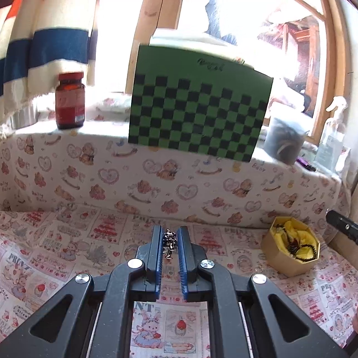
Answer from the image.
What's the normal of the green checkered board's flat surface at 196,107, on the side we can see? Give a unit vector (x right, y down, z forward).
[0.03, 0.52, -0.85]
